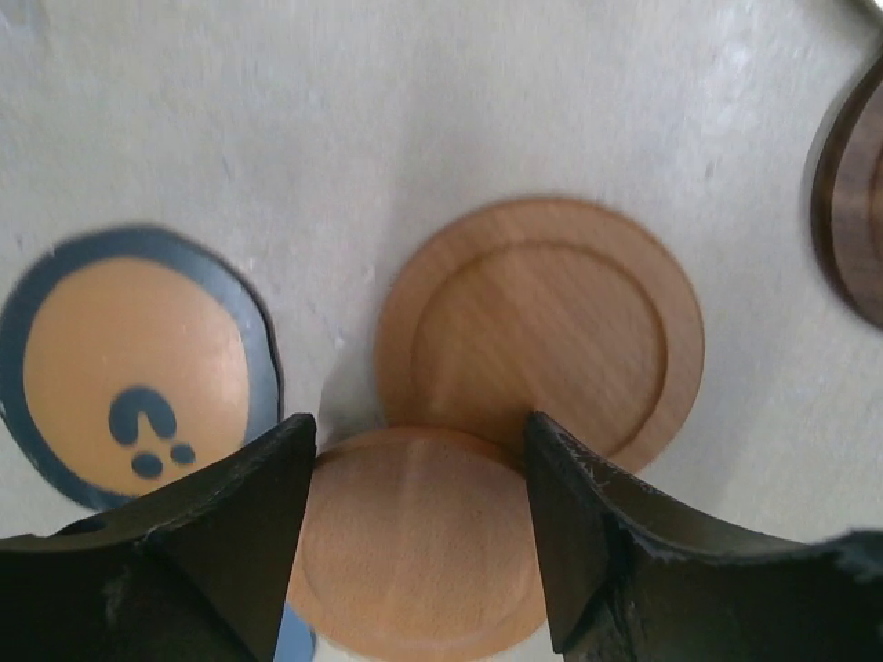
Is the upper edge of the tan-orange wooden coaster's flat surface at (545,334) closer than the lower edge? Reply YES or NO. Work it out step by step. Normal (right, down, forward): (-0.04, 0.24, -0.97)
Result: YES
